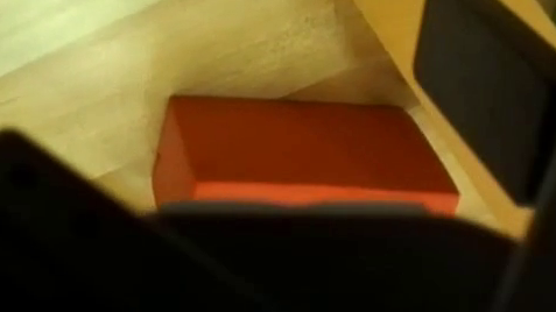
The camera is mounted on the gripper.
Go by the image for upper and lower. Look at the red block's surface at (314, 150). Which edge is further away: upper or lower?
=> upper
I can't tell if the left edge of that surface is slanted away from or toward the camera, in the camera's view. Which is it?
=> toward
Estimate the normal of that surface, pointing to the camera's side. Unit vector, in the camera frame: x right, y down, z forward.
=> (0.23, -0.72, -0.65)
